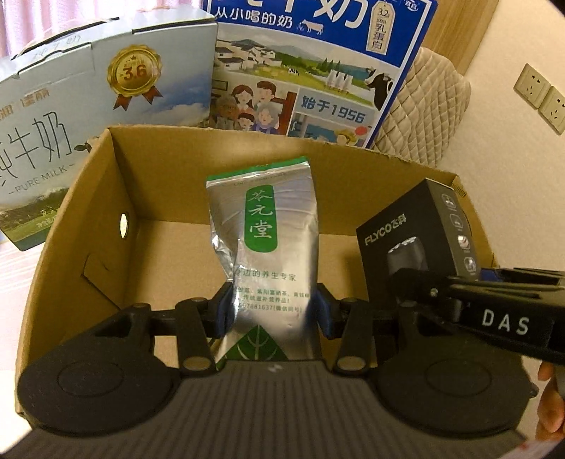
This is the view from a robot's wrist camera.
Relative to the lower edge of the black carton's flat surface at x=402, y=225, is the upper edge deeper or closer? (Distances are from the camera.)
deeper
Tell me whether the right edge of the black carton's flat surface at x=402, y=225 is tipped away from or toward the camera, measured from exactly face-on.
toward
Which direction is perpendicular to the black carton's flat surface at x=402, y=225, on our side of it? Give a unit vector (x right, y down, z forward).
[-0.90, -0.16, -0.41]
